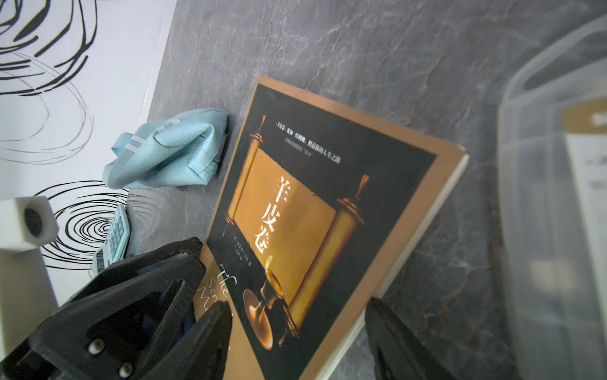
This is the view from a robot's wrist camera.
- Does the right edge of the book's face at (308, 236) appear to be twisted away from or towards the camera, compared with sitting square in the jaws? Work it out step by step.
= Normal (right, down, forward): (-0.67, -0.11, -0.73)
Line between the fingertips: (1.00, 0.00, 0.04)
Result: towards
